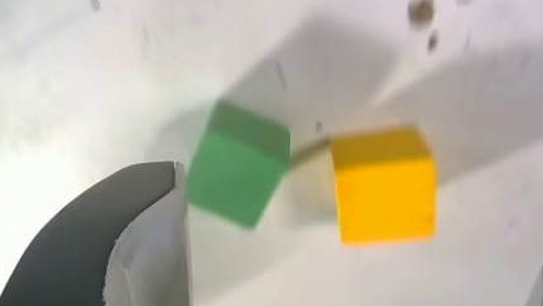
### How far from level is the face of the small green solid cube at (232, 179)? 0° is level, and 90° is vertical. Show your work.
Normal (right, down, forward): x=-0.05, y=0.36, z=-0.93
Up: x=-0.04, y=0.39, z=-0.92
Result: 2°.

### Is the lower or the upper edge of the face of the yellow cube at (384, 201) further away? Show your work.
Normal (right, down, forward): x=-0.05, y=0.34, z=-0.94
Result: Lower.

